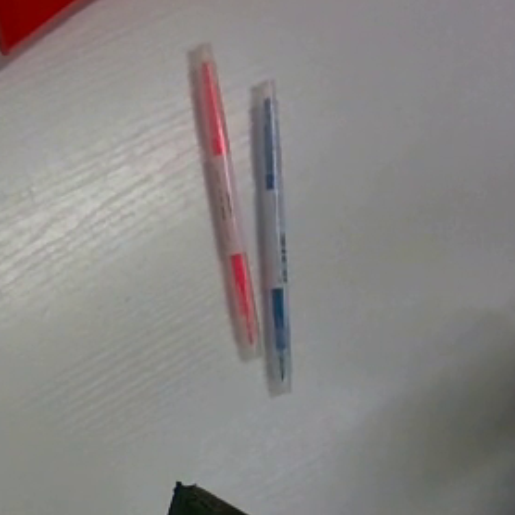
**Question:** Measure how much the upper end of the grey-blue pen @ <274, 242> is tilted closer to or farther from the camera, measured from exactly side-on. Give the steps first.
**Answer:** Ends: upper <268, 81>; lower <278, 392>
Axis, lower to upper (right, down, forward): x=-0.06, y=-0.99, z=0.09
Result: 6 degrees farther

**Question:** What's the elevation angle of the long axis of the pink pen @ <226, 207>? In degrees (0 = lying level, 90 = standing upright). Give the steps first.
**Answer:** Ends: lower <251, 356>; upper <198, 46>
Axis, upper to lower (right, down, forward): x=0.19, y=0.98, z=-0.01
Up: x=0.48, y=-0.11, z=-0.87
Result: 0 degrees

